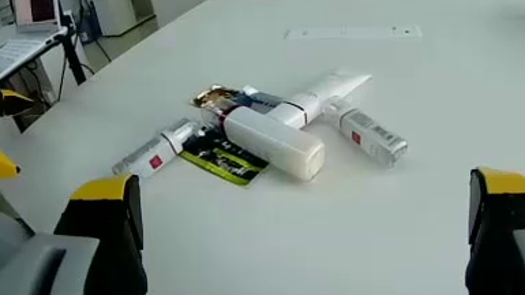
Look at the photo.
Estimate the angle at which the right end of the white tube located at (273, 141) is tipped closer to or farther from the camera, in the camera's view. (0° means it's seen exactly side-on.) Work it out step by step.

Ends: right (323, 163); left (224, 116)
Axis, left to right (right, down, forward): (0.74, 0.39, -0.55)
Result: 33° closer

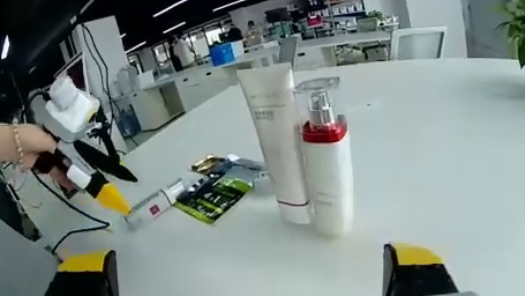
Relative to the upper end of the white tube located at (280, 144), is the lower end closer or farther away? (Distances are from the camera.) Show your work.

Ends: lower (297, 224); upper (261, 65)
Axis, upper to lower (right, down, forward): (0.23, 0.90, 0.36)
Result: farther away

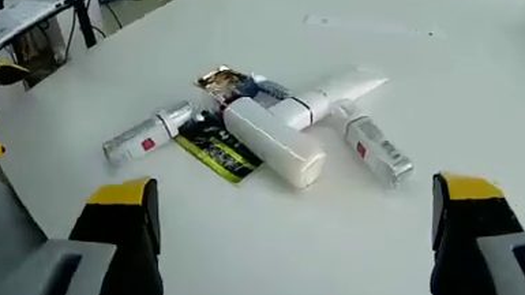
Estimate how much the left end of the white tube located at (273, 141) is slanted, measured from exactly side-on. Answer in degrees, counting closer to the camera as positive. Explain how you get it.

Ends: left (227, 106); right (319, 174)
Axis, right to left (right, down, forward): (-0.67, -0.53, 0.52)
Result: -32

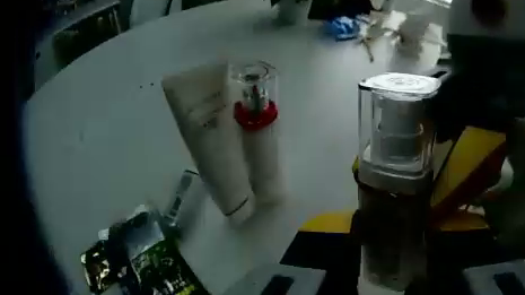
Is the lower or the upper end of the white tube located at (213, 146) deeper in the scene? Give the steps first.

Ends: upper (193, 68); lower (245, 219)
Axis, lower to upper (right, down, forward): (-0.15, -0.74, -0.66)
Result: lower

